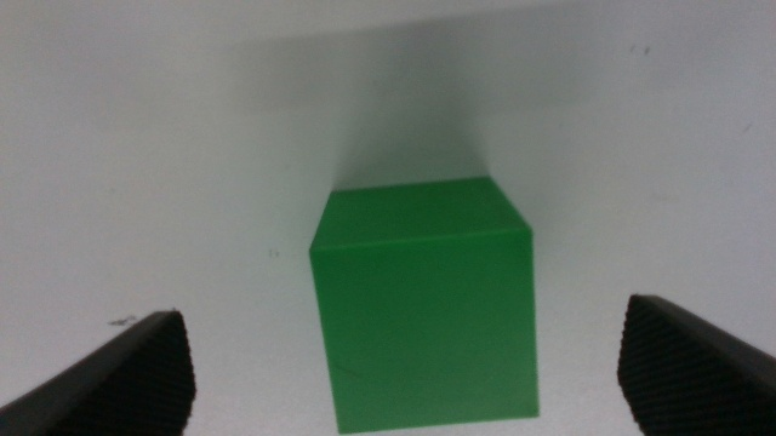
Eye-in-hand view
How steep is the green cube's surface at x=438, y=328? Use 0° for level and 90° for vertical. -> 3°
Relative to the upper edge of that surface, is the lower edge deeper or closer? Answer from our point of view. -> deeper
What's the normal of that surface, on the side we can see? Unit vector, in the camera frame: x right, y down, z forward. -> [0.03, 0.26, -0.96]
